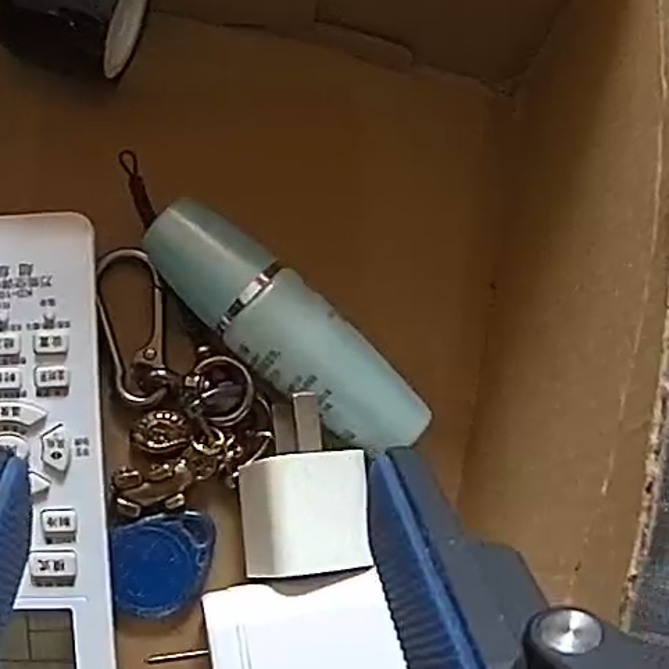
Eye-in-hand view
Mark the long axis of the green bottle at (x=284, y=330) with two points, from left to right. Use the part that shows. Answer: (x=157, y=212) and (x=411, y=448)
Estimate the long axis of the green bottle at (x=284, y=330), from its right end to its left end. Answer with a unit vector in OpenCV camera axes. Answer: [-0.73, -0.68, 0.02]
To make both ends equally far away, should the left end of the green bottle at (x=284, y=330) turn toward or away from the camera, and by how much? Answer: Turn it toward the camera by 4 degrees.
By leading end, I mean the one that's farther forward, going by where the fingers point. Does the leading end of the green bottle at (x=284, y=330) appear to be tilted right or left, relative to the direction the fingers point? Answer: Left.
